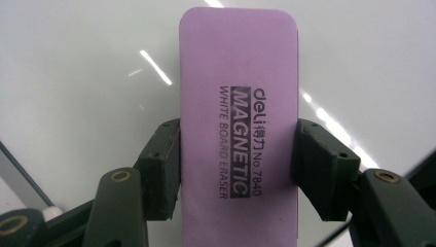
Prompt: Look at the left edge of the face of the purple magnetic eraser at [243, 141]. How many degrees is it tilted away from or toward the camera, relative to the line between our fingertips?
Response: Toward the camera by 1°.

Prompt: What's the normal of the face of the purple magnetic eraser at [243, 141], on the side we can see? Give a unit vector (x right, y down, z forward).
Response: (0.03, 0.06, -1.00)

